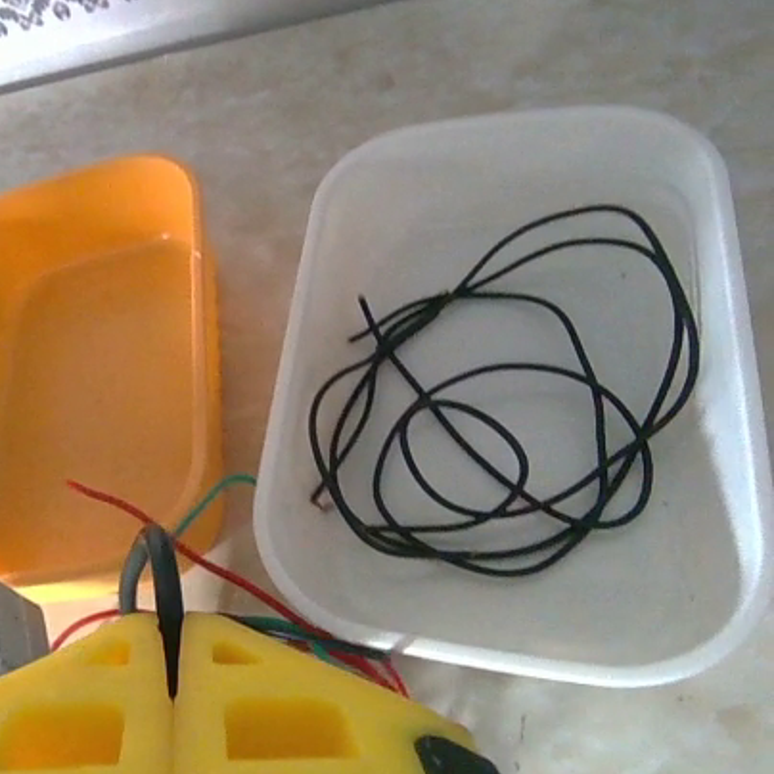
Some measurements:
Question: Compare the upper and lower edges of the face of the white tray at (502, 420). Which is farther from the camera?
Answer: upper

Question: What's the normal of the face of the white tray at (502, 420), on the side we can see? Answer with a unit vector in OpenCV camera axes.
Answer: [-0.13, -0.49, -0.86]

